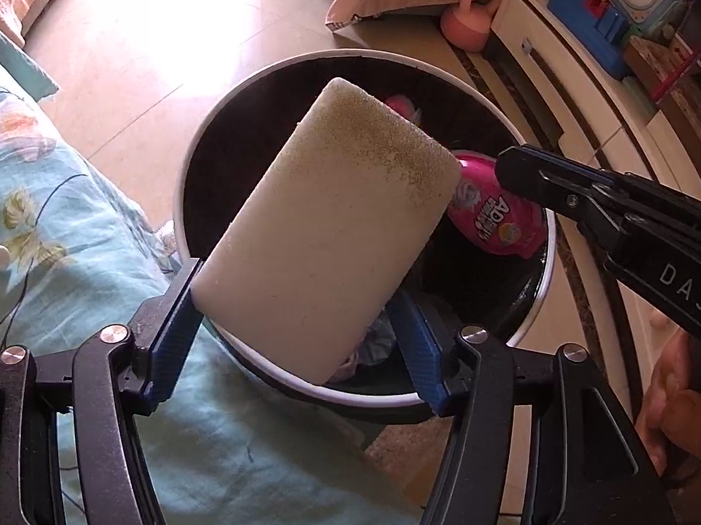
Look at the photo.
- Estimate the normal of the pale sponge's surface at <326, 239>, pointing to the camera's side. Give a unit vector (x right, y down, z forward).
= x=0.11, y=0.13, z=-0.99
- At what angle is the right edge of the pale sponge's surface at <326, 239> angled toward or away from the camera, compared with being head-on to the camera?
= away by 2°
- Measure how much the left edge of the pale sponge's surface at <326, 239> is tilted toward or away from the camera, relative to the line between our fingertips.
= away by 4°
